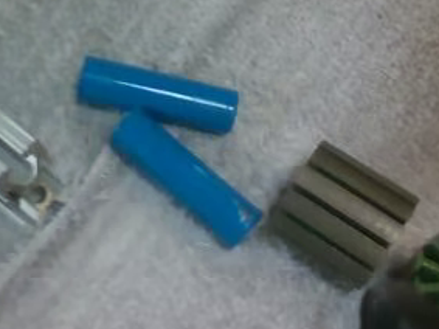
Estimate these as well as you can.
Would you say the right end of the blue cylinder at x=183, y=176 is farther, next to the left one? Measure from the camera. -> No
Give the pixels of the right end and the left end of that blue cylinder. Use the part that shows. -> x=249, y=232 and x=119, y=123
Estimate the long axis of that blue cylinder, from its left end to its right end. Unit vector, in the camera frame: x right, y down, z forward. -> x=0.76, y=0.63, z=-0.17
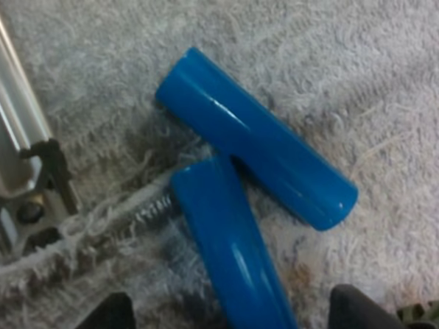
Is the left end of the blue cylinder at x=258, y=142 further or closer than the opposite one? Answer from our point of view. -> Closer
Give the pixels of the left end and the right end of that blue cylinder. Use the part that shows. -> x=173, y=67 and x=344, y=218
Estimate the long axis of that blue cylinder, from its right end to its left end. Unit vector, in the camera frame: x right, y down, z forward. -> x=-0.75, y=-0.65, z=-0.12
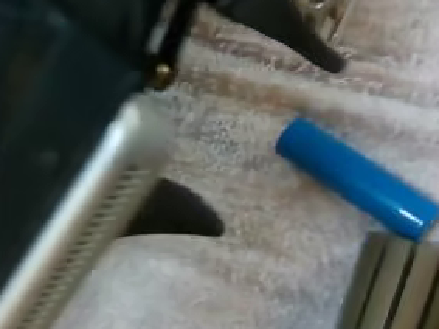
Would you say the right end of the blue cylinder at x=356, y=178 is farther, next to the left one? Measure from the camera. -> No
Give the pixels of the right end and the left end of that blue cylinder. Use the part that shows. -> x=429, y=231 and x=286, y=128
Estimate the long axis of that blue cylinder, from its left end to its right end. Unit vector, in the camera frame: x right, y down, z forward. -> x=0.72, y=0.59, z=-0.36
